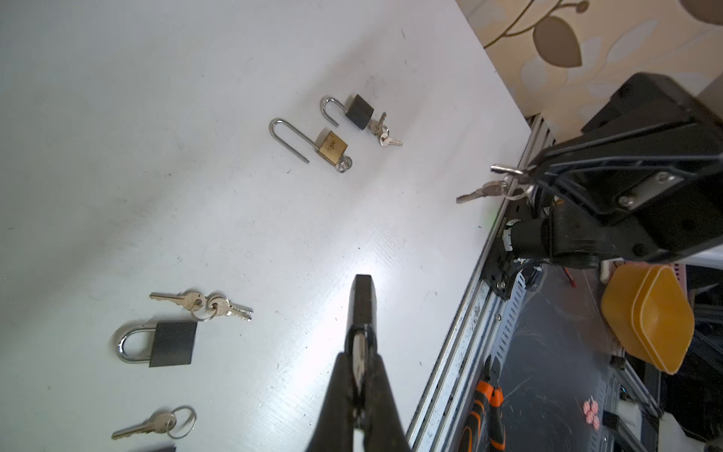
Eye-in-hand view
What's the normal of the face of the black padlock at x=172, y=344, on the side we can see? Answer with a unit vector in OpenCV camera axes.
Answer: x=0.50, y=-0.11, z=-0.86
